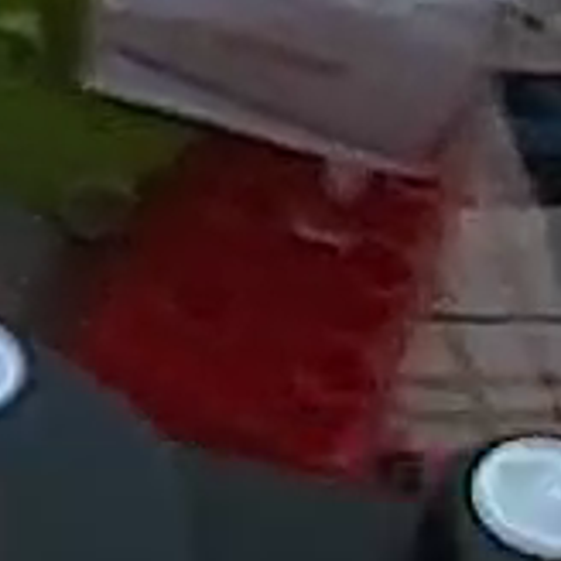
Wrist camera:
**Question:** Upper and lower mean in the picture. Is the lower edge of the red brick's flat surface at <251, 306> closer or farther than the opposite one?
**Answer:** Closer.

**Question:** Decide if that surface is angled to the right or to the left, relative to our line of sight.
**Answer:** To the right.

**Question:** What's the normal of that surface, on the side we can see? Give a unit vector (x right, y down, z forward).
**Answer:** (0.39, -0.53, -0.75)

